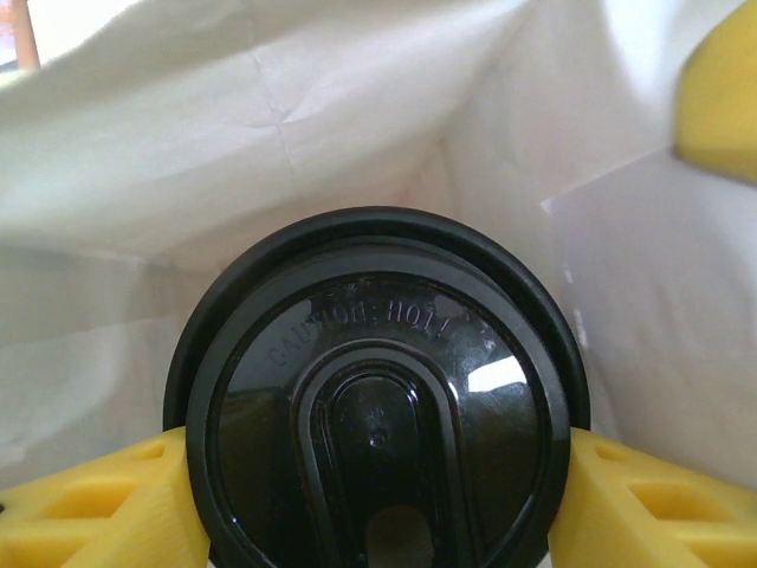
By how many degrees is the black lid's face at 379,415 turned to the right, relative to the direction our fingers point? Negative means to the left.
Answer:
3
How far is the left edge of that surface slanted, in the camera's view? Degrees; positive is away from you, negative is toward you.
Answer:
-2
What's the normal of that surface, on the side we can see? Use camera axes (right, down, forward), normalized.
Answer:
x=0.04, y=-0.03, z=-1.00
